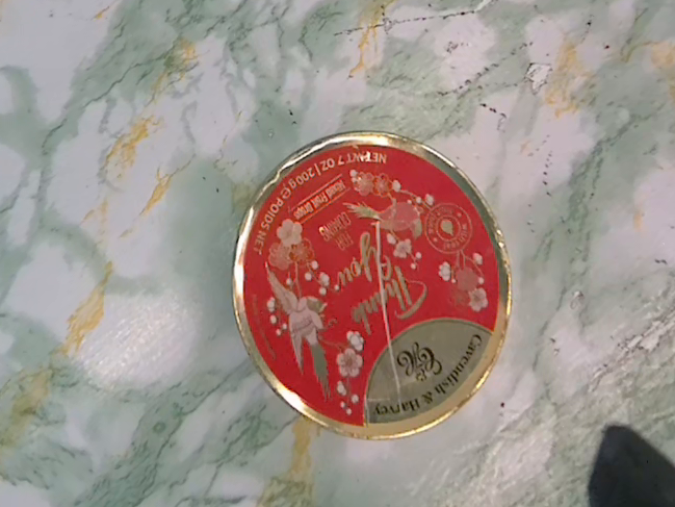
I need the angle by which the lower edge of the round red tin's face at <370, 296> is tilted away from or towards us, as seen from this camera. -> 6° away
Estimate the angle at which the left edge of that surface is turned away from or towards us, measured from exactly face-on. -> 7° towards
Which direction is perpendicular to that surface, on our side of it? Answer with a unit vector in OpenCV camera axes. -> [0.07, 0.05, -1.00]
